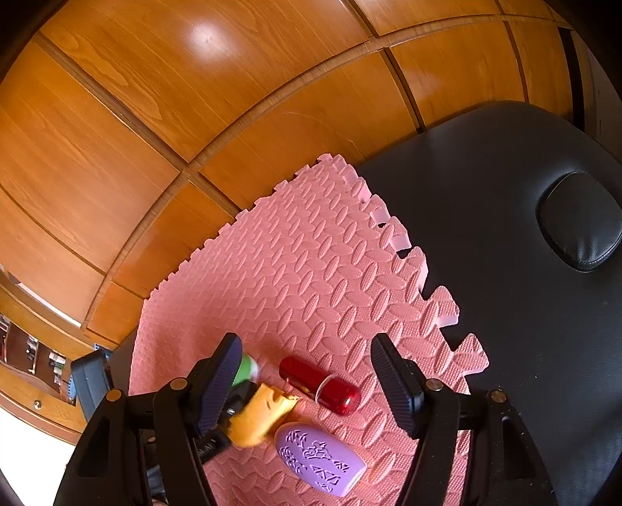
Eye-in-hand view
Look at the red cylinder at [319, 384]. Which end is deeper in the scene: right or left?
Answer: The left end.
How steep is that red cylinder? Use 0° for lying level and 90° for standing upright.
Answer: 4°.
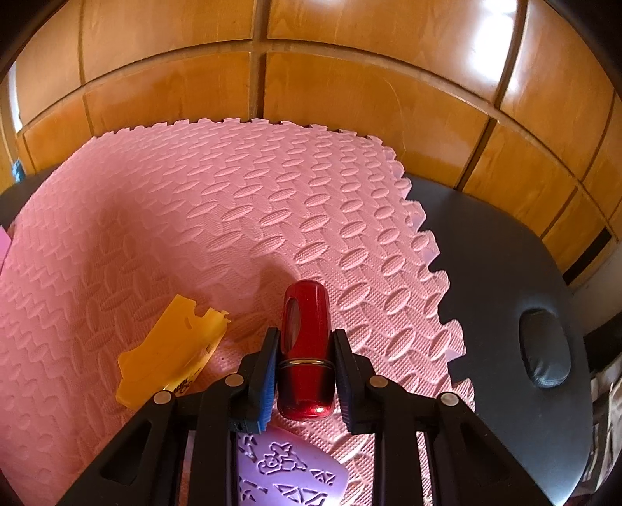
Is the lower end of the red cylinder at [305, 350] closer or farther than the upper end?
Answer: Closer.
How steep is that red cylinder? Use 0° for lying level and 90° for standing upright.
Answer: 0°.
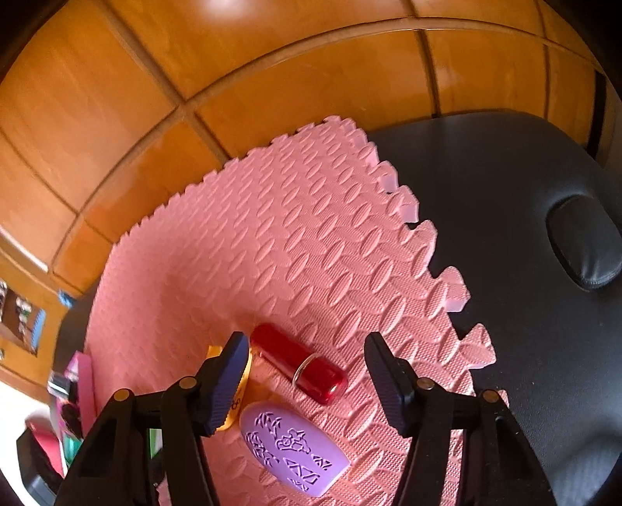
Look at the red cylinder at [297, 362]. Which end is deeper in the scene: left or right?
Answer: The left end.
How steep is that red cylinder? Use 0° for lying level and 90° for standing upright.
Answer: 4°.
